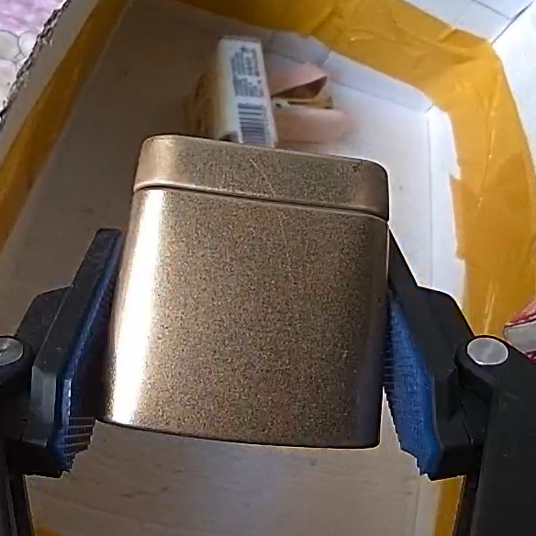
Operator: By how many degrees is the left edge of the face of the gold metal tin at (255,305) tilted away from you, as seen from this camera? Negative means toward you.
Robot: -7
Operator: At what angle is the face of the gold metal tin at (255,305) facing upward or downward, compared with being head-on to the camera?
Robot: Up by 2°
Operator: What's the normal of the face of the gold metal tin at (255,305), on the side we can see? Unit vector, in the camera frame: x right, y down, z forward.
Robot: x=0.14, y=-0.10, z=-0.98
